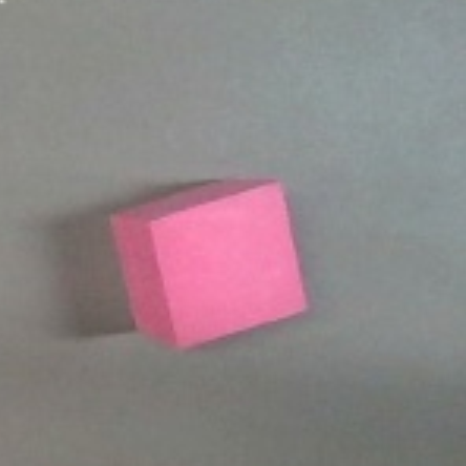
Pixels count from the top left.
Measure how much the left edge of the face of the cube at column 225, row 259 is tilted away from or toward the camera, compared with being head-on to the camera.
20° toward the camera
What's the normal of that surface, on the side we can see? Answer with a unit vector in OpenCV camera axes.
(0.35, 0.05, -0.94)
